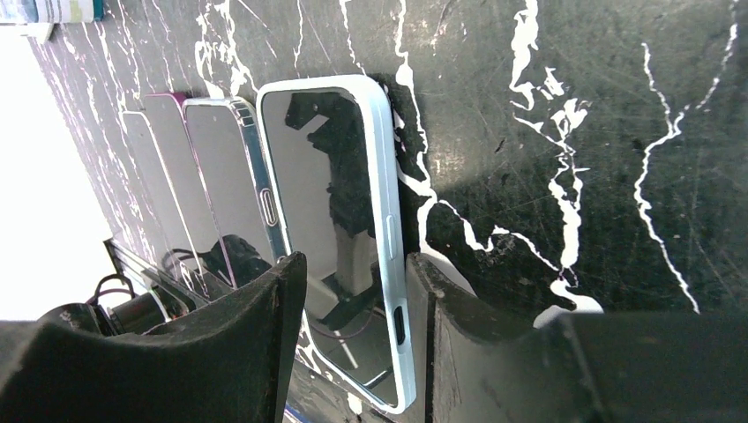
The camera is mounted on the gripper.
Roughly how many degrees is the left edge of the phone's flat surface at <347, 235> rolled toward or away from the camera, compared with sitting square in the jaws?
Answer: 47° away
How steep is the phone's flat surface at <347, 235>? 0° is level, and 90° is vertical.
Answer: 3°
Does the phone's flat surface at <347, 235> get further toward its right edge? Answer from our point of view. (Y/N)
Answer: N
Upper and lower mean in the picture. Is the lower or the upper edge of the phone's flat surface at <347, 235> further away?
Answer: Lower
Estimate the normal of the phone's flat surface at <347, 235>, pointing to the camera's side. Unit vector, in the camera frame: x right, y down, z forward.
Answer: x=-0.72, y=0.32, z=-0.62
